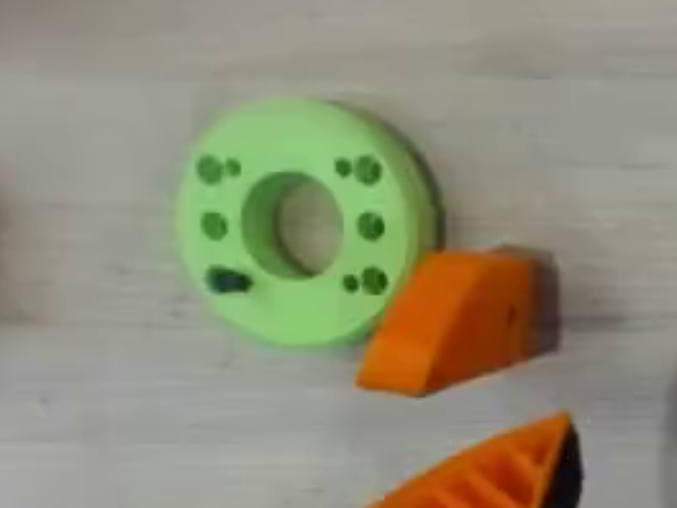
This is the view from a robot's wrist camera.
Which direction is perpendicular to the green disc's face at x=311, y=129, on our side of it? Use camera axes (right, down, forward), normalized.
x=-0.49, y=0.02, z=-0.87

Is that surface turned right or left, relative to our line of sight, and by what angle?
30° left

